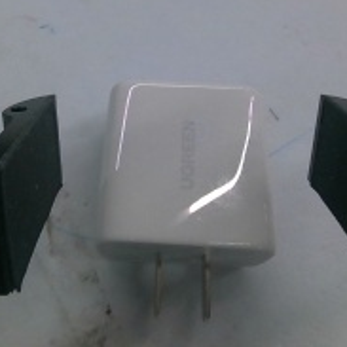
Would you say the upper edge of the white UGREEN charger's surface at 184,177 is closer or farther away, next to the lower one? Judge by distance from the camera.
farther away
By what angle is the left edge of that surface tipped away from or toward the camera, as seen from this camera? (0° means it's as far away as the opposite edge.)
7° toward the camera
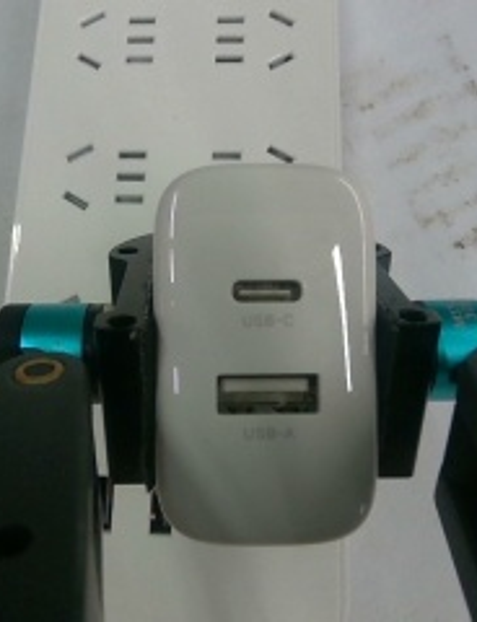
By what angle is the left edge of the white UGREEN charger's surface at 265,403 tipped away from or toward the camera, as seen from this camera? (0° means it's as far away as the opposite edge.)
4° toward the camera
